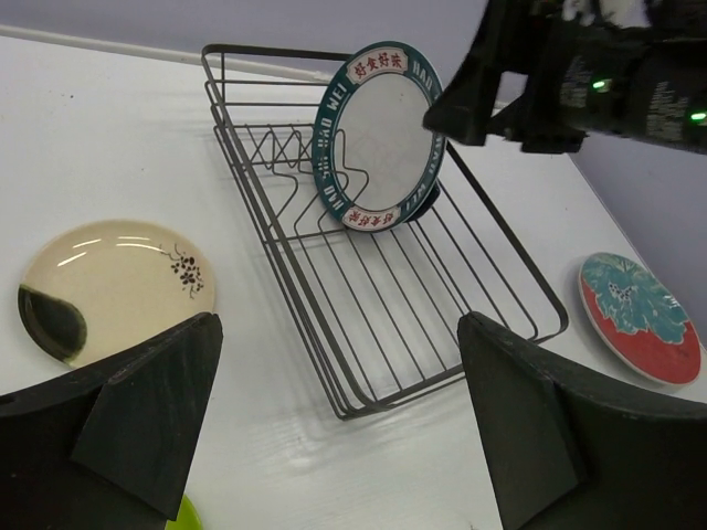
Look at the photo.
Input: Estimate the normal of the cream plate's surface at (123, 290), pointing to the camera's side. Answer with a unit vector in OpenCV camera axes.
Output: [0.38, -0.52, -0.77]
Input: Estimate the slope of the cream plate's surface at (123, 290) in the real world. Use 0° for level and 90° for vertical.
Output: 1°
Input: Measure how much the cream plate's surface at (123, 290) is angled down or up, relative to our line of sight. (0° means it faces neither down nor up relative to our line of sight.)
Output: up by 28°
